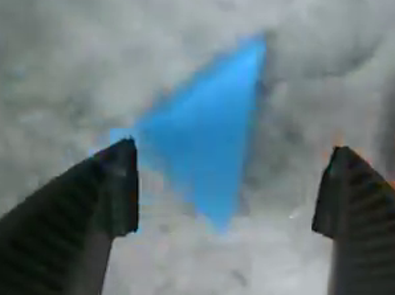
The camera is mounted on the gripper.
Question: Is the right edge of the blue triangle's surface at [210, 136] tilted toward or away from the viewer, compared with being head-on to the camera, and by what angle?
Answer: 2° toward the viewer

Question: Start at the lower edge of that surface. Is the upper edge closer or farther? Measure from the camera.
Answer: Closer

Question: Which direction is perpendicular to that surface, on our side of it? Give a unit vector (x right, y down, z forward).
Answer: (-0.05, 0.47, -0.88)

